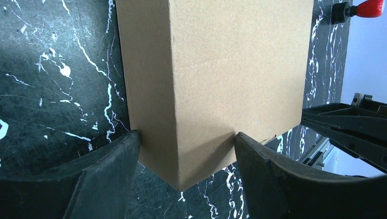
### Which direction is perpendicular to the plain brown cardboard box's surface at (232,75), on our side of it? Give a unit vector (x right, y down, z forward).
(0.65, 0.17, -0.74)

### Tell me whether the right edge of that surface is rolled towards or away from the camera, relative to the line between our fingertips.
away

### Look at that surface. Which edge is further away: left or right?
right

